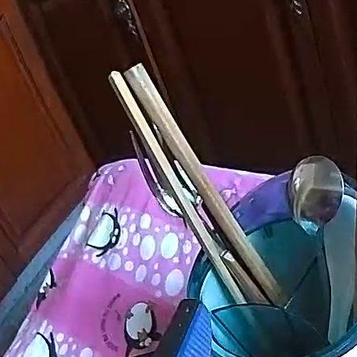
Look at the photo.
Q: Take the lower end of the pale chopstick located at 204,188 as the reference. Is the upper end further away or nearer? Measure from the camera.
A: nearer
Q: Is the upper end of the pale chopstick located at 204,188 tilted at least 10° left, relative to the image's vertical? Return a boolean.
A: true
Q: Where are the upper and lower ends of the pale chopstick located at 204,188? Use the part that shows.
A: 132,67 and 281,308
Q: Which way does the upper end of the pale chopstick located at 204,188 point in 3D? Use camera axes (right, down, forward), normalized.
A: [-0.52, -0.82, -0.25]
